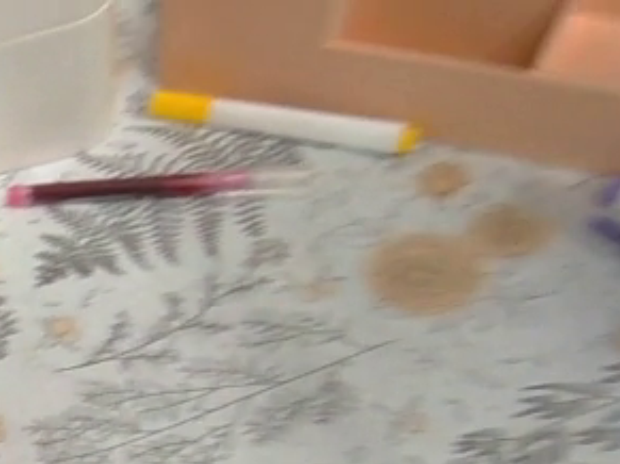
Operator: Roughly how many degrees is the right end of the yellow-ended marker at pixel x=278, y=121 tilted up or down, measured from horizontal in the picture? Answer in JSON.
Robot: {"direction": "down", "degrees": 9}
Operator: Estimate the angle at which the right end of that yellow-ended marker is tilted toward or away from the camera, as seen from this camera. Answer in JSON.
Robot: {"direction": "toward", "degrees": 7}
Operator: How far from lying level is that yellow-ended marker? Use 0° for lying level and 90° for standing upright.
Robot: 0°
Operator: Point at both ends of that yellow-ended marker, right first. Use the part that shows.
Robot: x=419, y=142 and x=149, y=101
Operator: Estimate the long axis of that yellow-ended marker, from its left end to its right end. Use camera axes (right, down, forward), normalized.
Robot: [0.96, 0.27, -0.07]
